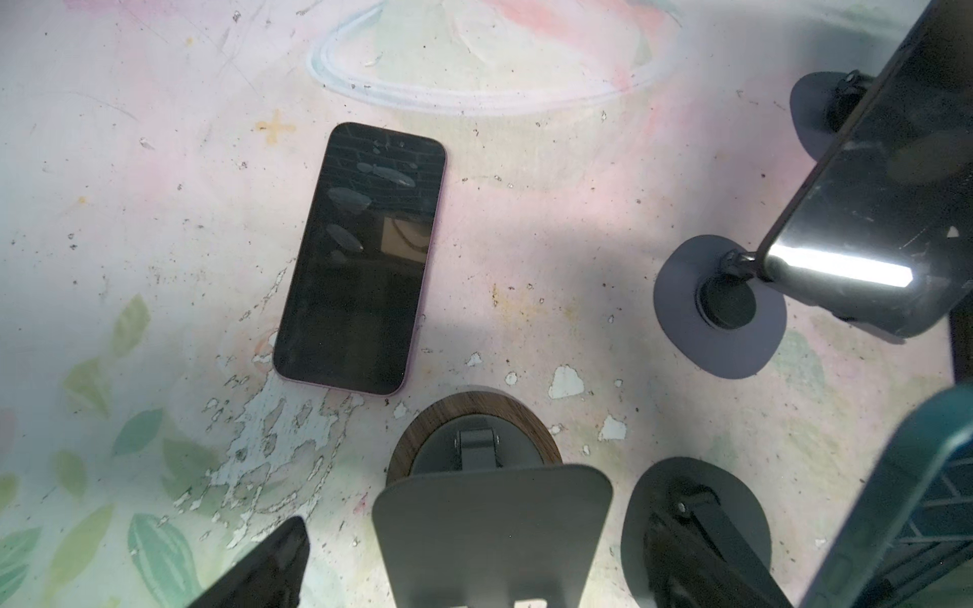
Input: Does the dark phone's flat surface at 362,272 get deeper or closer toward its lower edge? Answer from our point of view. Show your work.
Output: Normal (right, down, forward): (0.11, -0.26, -0.96)
Result: closer
